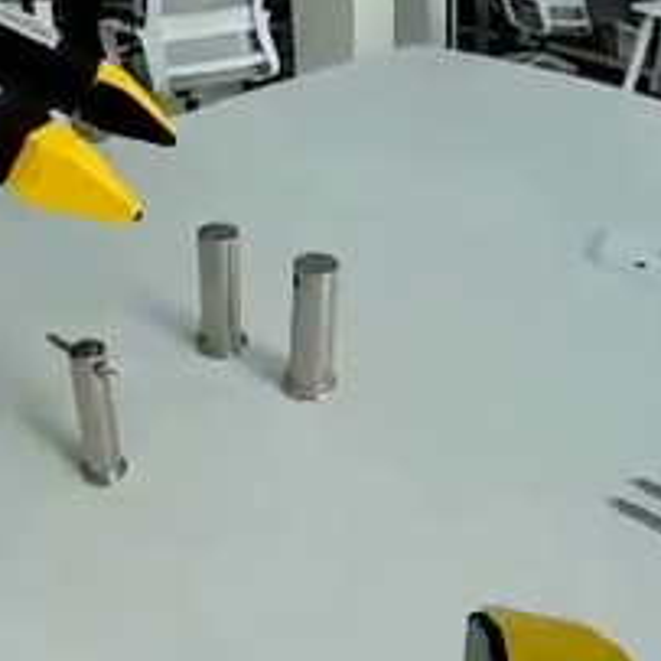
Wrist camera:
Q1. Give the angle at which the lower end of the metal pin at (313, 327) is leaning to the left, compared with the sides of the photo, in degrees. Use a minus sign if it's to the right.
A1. 2

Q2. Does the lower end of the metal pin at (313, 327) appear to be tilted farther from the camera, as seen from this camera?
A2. yes

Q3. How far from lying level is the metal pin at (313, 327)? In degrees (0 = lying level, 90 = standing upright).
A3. 89°

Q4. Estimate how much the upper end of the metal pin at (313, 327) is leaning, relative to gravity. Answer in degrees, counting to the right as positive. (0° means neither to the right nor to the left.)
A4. -1

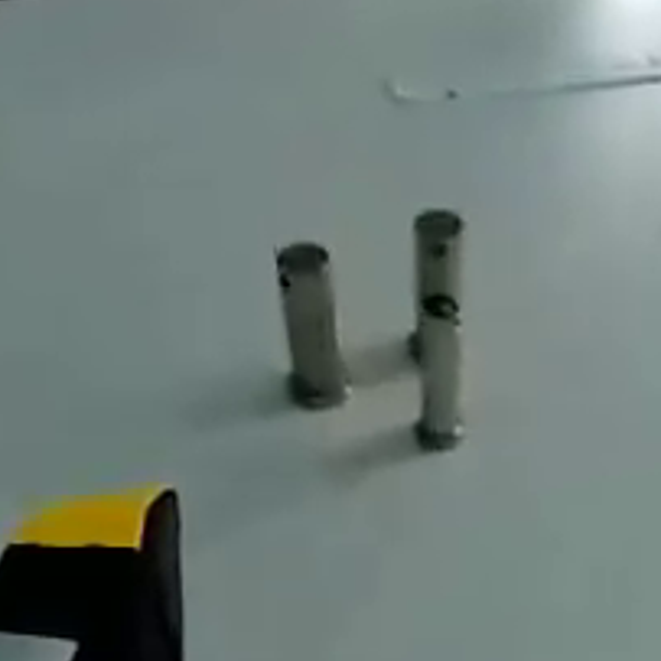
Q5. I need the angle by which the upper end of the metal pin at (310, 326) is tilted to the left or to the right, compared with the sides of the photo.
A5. left by 8°

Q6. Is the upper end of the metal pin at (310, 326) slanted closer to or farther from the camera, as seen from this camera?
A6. closer

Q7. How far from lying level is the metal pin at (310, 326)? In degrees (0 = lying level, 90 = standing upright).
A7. 88°

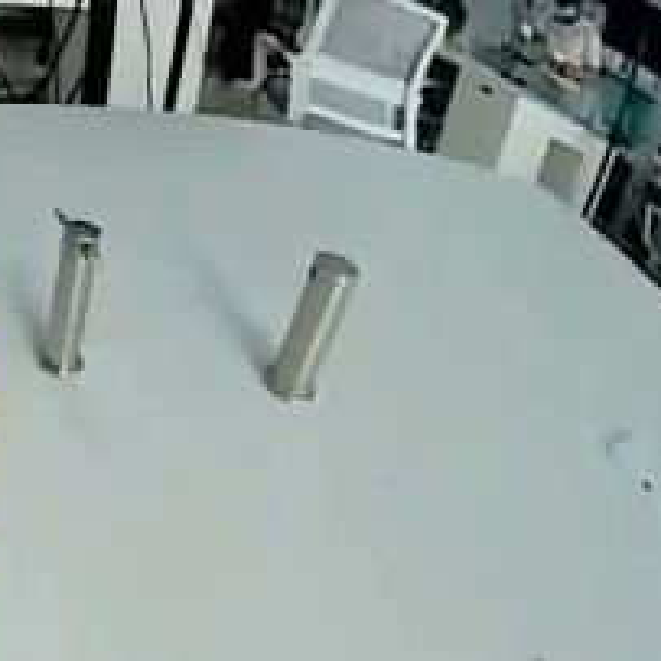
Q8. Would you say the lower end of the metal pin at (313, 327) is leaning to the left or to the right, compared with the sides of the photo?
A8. left

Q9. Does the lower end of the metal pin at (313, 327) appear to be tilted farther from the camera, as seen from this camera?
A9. yes

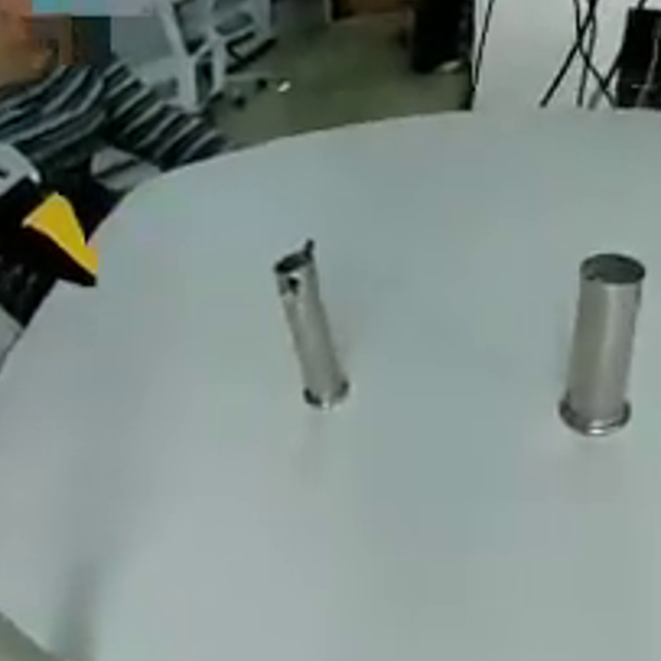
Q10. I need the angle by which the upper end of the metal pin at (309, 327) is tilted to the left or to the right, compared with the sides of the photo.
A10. left by 16°

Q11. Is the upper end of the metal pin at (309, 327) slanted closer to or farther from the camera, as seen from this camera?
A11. closer

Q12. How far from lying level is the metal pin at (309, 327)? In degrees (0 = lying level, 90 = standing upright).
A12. 88°

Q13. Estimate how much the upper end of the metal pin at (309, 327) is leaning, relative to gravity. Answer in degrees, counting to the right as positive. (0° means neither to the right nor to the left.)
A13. -1

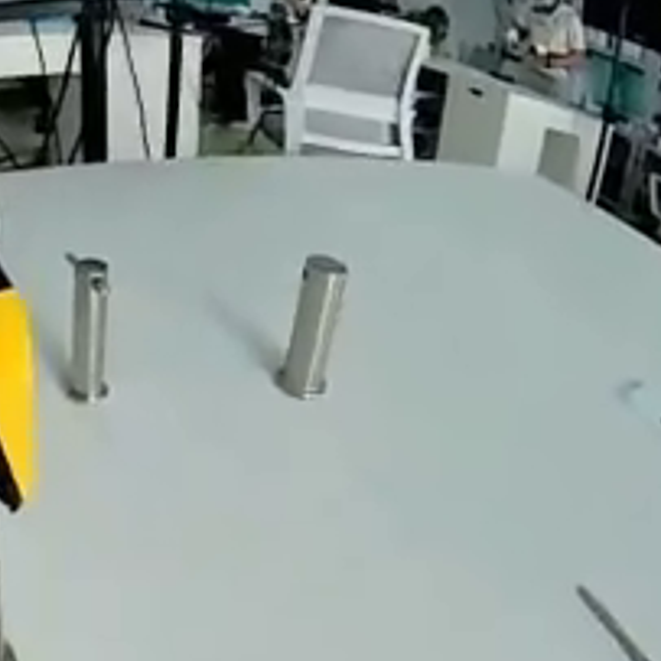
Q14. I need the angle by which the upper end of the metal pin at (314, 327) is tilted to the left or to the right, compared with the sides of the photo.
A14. right by 13°

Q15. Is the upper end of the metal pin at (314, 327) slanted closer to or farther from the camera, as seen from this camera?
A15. closer

